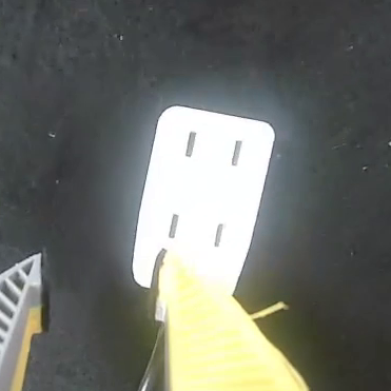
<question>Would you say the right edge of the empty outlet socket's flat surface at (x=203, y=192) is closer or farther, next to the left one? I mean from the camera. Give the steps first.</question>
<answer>Normal (right, down, forward): (0.16, -0.01, -0.99)
Result: Farther.</answer>
